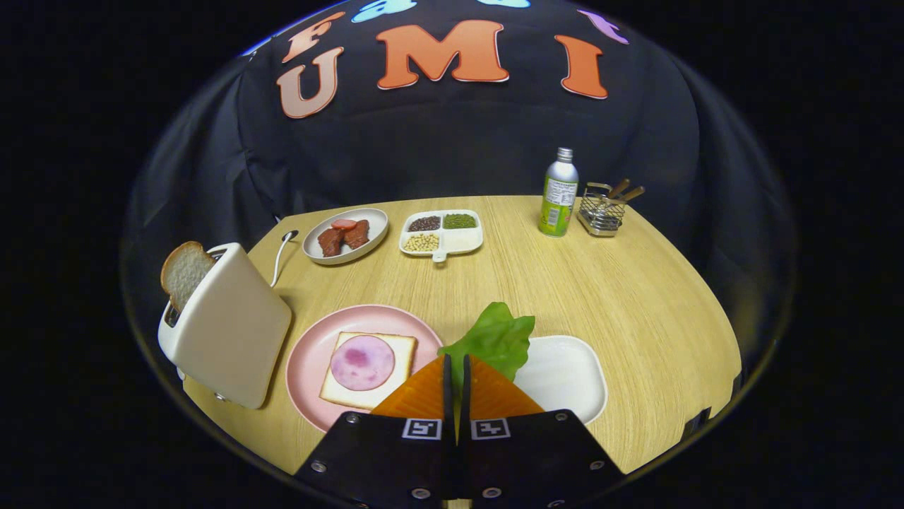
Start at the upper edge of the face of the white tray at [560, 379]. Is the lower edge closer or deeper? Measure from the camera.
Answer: Closer.
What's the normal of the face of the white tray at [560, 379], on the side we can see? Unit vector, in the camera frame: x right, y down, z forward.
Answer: (-0.13, -0.76, -0.64)
